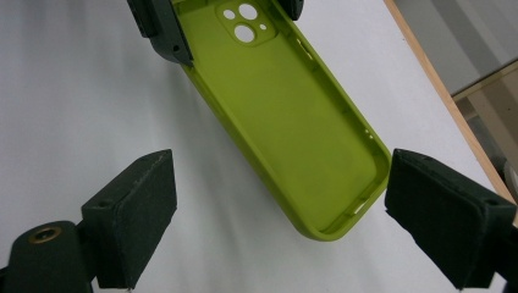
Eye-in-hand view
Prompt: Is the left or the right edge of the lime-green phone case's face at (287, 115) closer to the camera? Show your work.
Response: Normal (right, down, forward): (0.32, -0.29, -0.90)
Result: The left edge

